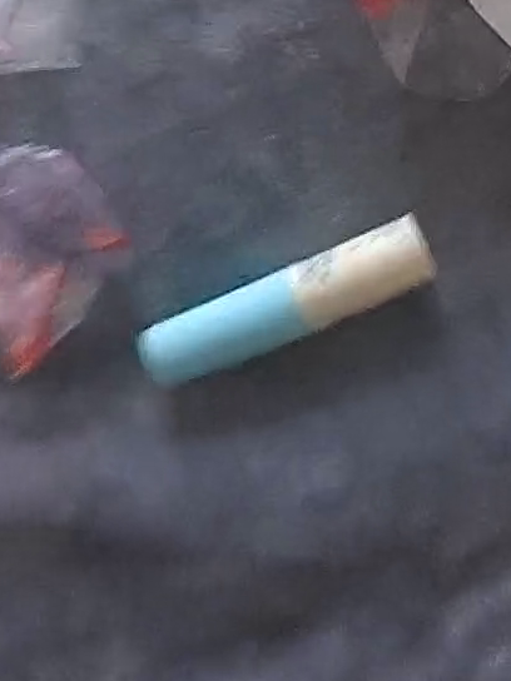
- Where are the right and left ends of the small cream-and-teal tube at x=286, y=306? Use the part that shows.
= x=424, y=239 and x=144, y=367
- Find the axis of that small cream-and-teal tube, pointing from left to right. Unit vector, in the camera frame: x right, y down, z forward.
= (0.89, -0.39, -0.24)
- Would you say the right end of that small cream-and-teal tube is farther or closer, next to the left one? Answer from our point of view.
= closer
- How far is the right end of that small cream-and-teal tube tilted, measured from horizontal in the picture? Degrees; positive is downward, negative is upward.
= -24
